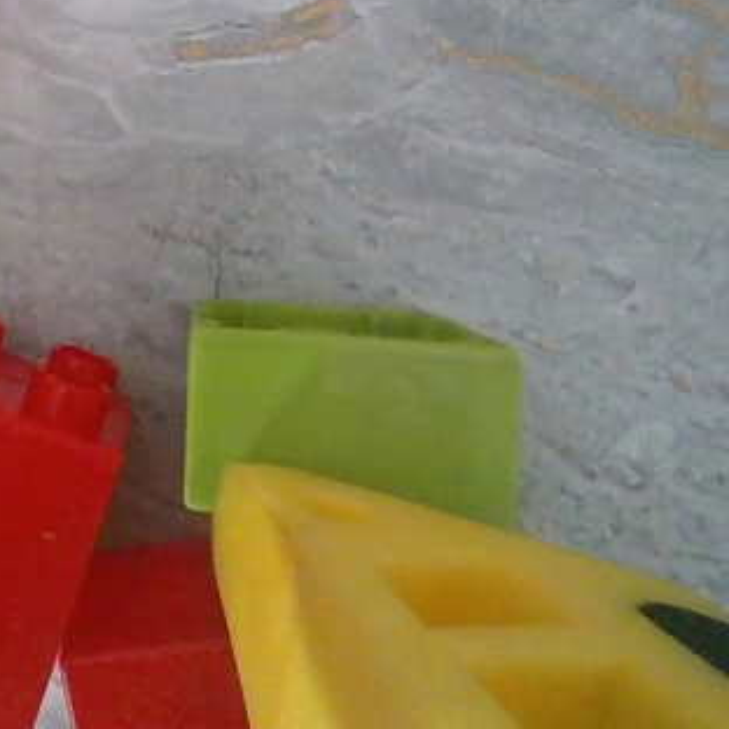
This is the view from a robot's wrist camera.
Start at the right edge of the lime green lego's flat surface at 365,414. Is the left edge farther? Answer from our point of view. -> no
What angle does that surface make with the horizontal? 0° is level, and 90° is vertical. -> 1 deg
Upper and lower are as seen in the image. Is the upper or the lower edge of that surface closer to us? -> the upper edge
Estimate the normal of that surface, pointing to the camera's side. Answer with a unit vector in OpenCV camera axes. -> x=0.17, y=0.15, z=-0.97
